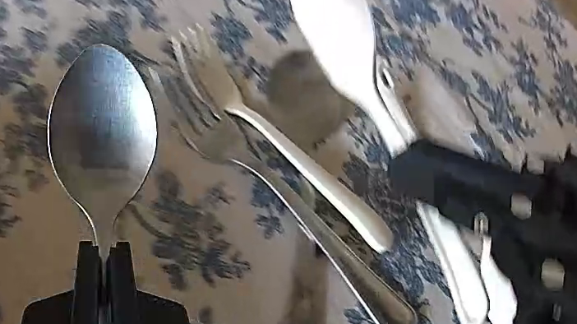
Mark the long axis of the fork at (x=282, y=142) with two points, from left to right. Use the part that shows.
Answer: (x=167, y=43) and (x=390, y=246)
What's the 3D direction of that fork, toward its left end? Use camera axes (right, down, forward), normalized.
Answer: [-0.71, -0.64, 0.30]
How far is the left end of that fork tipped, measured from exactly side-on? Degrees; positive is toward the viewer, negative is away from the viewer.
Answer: -21
